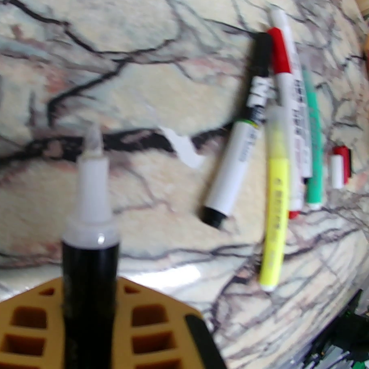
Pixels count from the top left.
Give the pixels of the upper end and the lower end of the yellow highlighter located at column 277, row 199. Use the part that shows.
column 272, row 105 and column 266, row 292
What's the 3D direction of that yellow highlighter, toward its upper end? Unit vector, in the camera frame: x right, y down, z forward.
x=-0.03, y=-1.00, z=-0.06
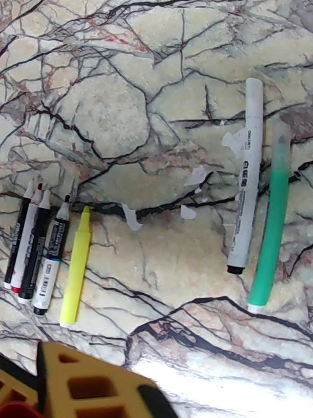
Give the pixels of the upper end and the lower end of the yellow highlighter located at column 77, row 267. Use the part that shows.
column 88, row 206 and column 65, row 326
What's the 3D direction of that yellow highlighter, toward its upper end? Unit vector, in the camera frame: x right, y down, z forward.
x=0.12, y=-0.99, z=0.10
